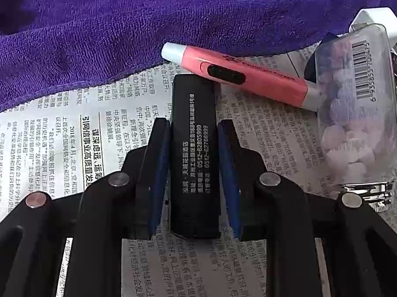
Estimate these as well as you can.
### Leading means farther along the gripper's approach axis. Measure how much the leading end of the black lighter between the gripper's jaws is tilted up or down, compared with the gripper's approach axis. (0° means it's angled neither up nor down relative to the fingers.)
40 deg up

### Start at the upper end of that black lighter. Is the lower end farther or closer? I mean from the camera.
closer

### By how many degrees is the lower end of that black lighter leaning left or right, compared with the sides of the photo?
1 deg right

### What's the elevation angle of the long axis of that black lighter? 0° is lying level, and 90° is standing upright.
1 deg

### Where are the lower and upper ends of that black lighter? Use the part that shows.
column 194, row 239 and column 192, row 73

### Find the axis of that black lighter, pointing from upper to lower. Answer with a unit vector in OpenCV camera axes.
(0.02, 0.96, -0.27)

